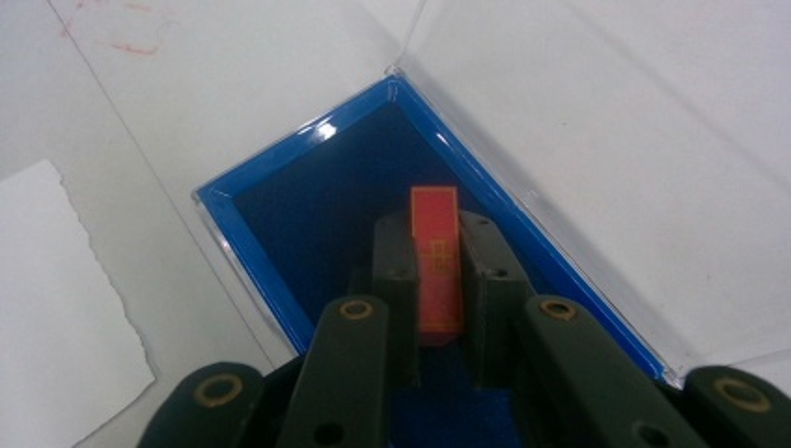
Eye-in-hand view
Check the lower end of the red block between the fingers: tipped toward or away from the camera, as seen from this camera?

Toward the camera.

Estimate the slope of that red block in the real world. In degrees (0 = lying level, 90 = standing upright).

3°.

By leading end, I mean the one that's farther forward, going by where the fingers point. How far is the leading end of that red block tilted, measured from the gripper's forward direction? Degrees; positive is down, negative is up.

-49

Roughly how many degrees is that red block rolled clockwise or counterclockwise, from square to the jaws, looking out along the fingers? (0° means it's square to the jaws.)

Counterclockwise by 3°.

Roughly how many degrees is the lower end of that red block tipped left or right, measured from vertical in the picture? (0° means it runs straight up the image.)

Right by 4°.

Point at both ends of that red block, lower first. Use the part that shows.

(444, 346) and (431, 186)

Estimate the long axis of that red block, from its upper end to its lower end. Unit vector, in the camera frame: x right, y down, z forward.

x=0.04, y=0.92, z=-0.38

